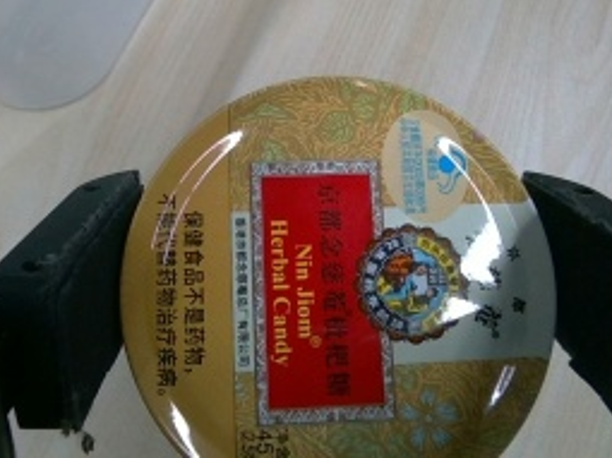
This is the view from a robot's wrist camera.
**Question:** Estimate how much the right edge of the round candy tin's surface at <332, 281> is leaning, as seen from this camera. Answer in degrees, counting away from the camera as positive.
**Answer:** 7

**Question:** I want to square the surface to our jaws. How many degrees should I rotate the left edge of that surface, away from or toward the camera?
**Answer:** turn it 2° away from the camera

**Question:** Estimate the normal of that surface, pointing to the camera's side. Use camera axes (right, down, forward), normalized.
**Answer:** [0.07, -0.06, -1.00]

